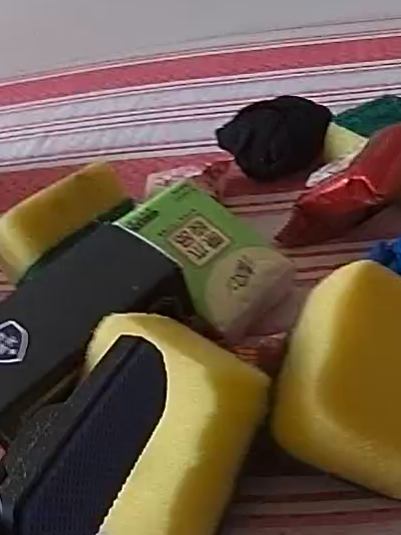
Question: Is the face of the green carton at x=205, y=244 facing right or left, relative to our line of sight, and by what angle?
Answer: Right by 6 degrees

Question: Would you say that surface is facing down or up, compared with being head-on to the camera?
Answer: Up

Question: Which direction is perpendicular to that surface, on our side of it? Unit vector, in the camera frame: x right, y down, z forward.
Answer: [0.07, -0.61, -0.79]

